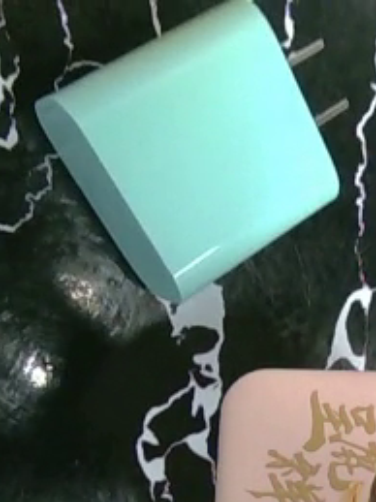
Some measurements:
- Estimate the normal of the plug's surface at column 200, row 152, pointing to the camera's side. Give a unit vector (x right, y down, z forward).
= (0.34, 0.05, -0.94)
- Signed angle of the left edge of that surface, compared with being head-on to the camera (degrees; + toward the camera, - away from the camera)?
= 21
